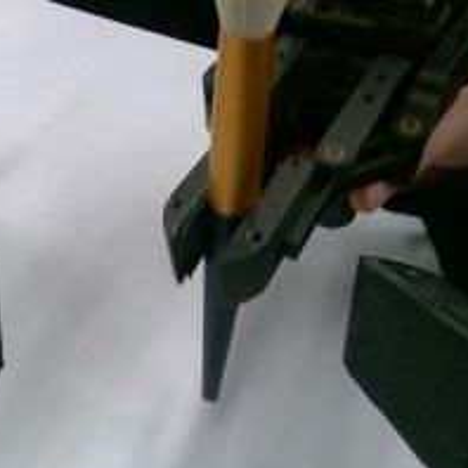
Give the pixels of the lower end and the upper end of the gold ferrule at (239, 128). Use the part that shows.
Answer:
(231, 216) and (248, 31)
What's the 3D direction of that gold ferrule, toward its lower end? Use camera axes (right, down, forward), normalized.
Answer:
(-0.07, 0.77, 0.63)
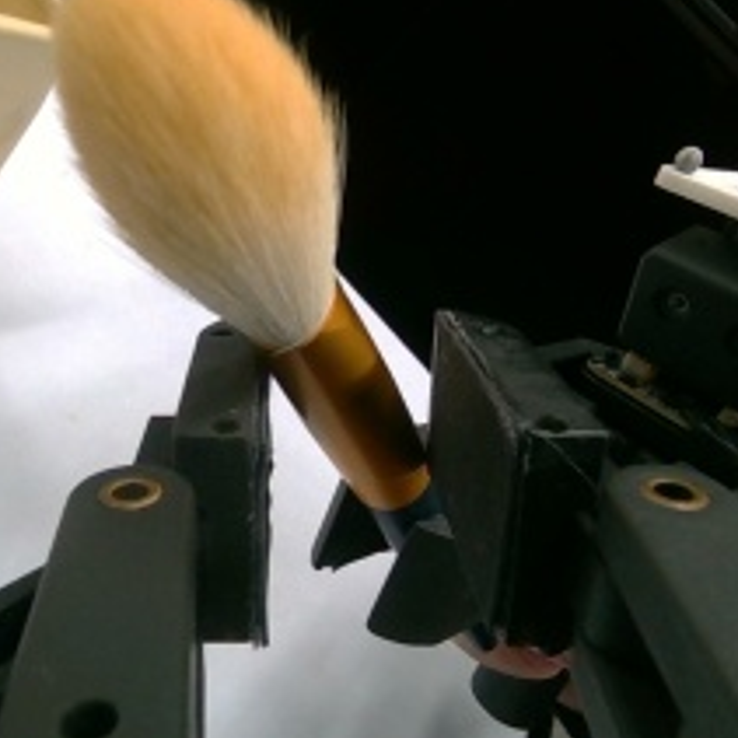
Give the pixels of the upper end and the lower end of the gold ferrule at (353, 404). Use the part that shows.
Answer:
(301, 305) and (407, 505)
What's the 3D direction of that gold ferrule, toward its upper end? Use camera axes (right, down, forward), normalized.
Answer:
(-0.37, -0.75, -0.54)
